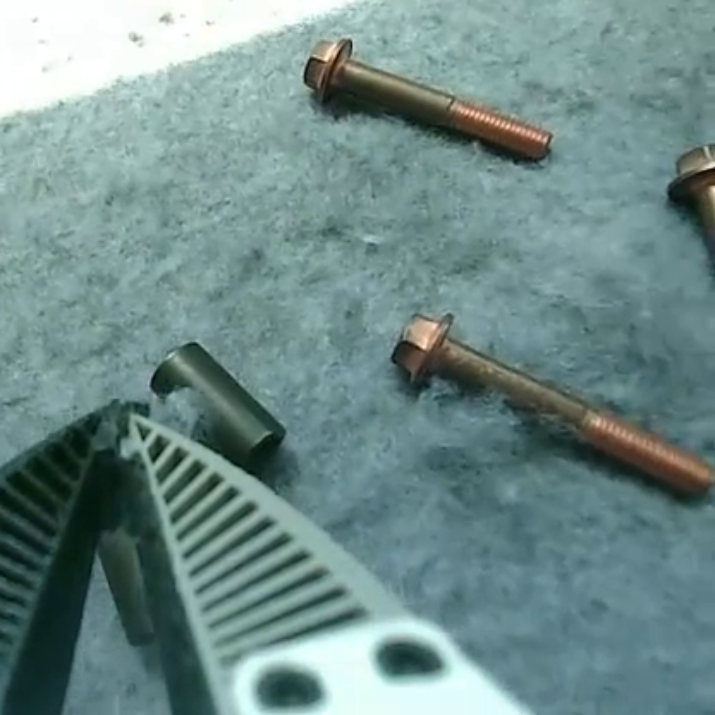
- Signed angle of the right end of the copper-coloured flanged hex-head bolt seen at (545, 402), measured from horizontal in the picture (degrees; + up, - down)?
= -26
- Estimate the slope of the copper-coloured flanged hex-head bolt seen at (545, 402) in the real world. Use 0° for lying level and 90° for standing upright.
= 5°
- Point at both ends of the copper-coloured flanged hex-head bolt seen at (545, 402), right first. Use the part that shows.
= (711, 482) and (402, 333)
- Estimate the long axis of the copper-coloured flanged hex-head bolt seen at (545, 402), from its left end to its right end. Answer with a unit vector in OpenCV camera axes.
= x=0.89, y=0.45, z=-0.06
